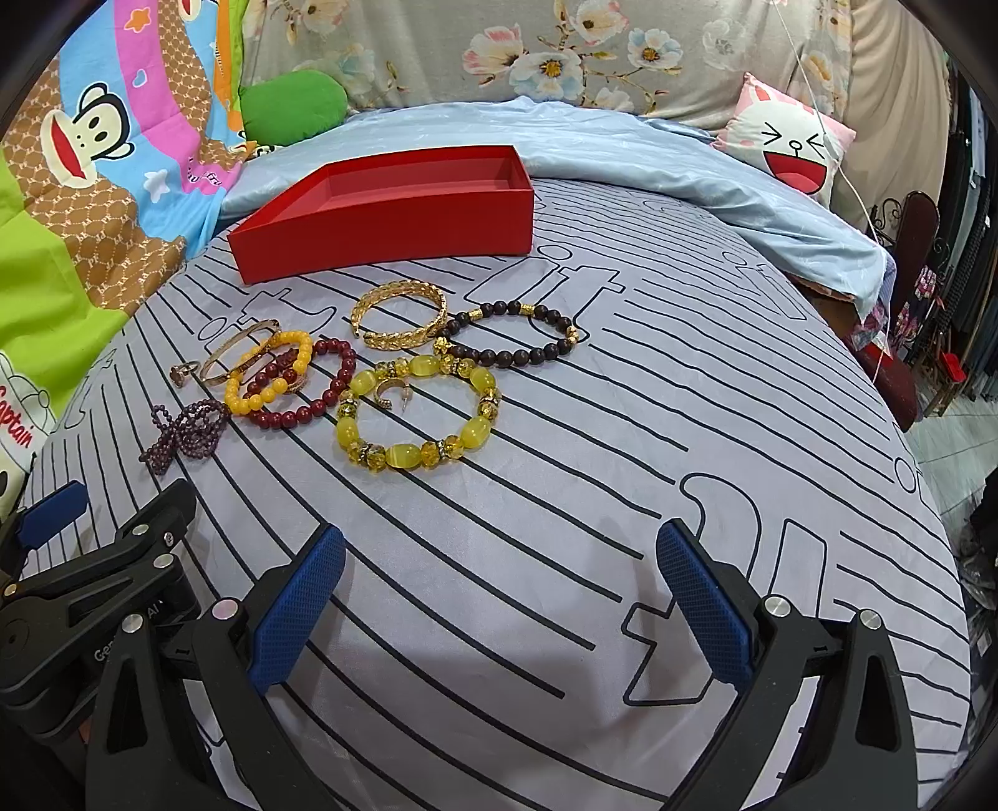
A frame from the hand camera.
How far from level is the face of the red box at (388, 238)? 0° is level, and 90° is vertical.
89 degrees
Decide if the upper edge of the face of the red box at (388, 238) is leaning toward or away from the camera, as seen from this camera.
toward
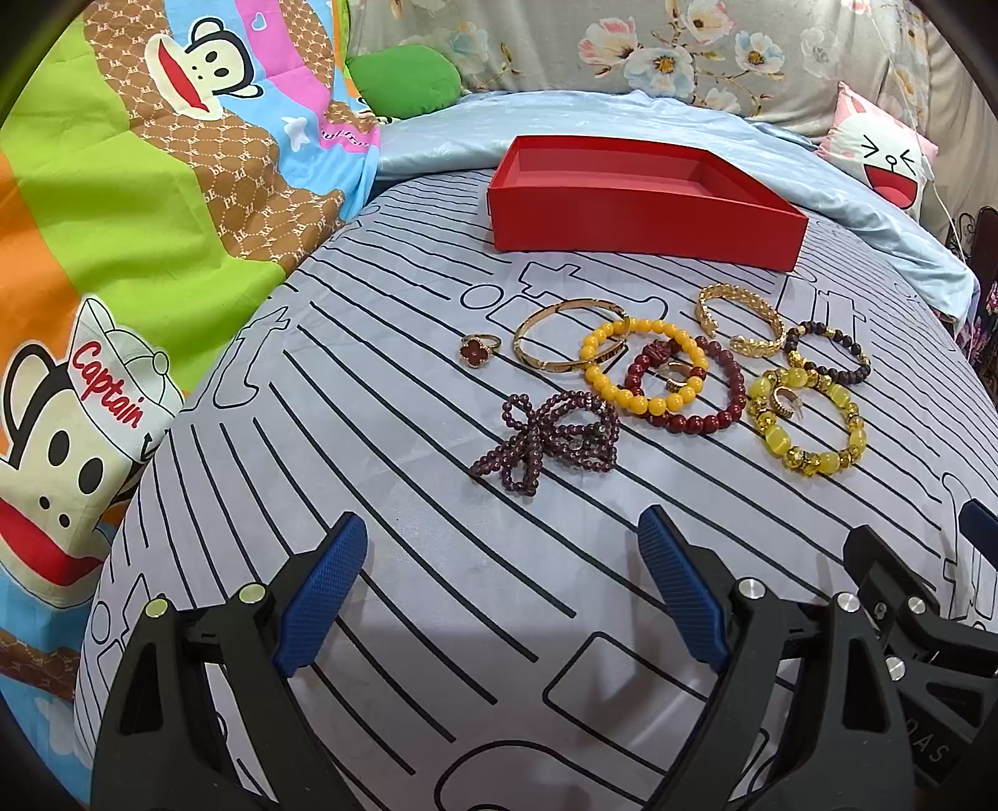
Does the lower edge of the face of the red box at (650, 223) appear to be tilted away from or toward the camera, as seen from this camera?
away
